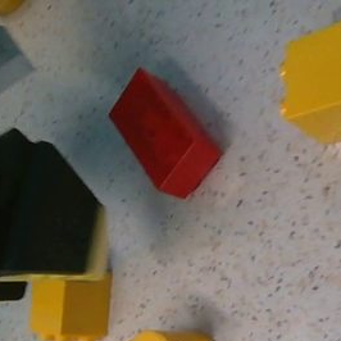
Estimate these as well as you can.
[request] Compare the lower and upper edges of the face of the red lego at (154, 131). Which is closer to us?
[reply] lower
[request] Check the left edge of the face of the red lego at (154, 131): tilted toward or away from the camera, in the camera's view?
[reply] away
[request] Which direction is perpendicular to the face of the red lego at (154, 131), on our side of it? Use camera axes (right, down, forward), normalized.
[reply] x=-0.67, y=-0.28, z=-0.69
